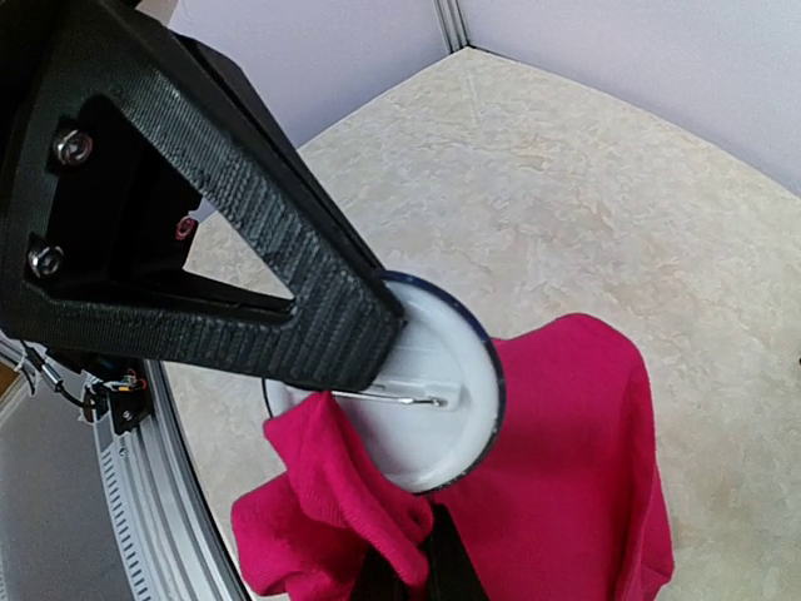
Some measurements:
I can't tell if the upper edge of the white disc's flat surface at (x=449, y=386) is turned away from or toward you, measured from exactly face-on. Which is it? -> Toward.
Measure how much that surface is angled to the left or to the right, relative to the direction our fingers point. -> Left by 11 degrees.
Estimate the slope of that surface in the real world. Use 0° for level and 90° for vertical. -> 52 degrees.
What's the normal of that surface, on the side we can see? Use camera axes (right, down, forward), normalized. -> [-0.20, 0.32, -0.93]
